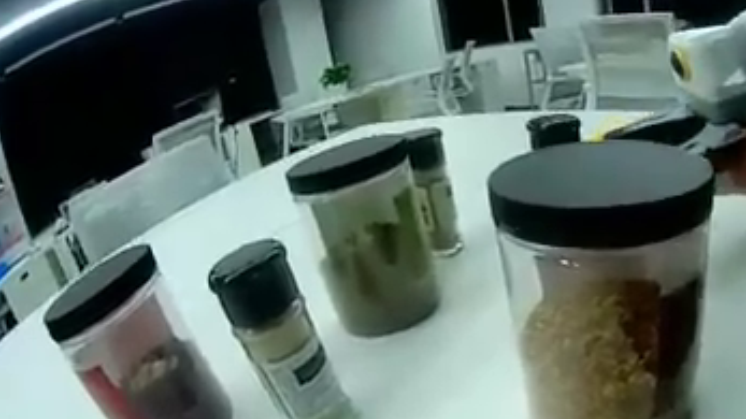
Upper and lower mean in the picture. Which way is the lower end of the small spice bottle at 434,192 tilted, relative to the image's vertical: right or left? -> right
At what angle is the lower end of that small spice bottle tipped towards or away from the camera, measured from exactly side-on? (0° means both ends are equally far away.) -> 14° away
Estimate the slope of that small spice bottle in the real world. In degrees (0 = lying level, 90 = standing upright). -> 86°
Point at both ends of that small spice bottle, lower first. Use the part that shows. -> 447,255 and 422,129
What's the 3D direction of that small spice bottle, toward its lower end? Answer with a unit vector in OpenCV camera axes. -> [0.25, 0.94, 0.24]
